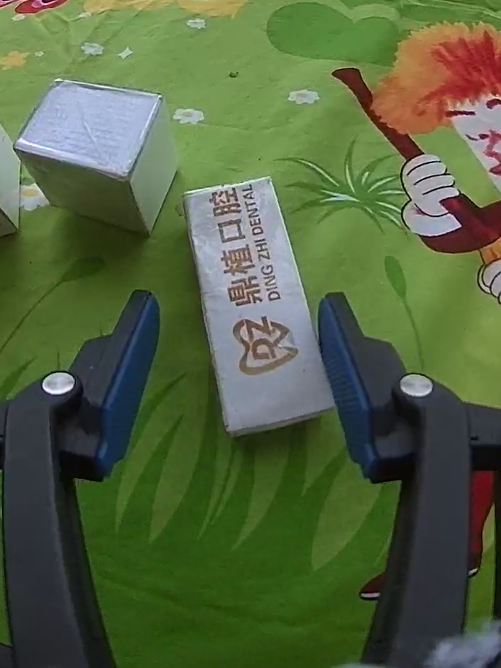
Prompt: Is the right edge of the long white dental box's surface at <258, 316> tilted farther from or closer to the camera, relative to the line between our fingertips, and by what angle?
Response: 4° closer

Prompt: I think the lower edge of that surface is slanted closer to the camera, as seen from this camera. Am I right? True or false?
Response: True

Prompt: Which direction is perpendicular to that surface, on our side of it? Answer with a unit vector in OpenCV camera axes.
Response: x=-0.05, y=-0.22, z=-0.97

